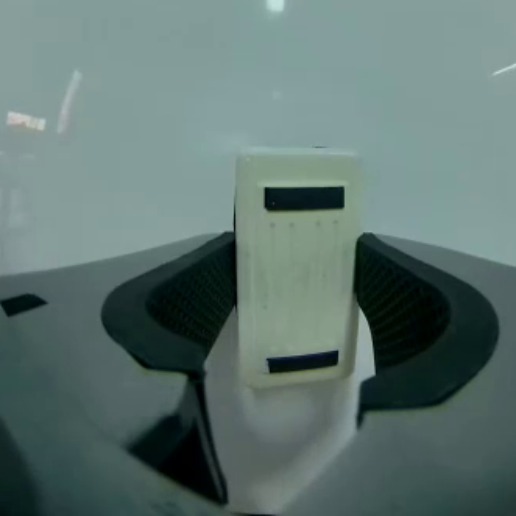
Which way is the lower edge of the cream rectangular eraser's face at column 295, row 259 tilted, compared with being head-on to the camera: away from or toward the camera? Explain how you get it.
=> Normal (right, down, forward): x=-0.05, y=0.34, z=-0.94
Result: away
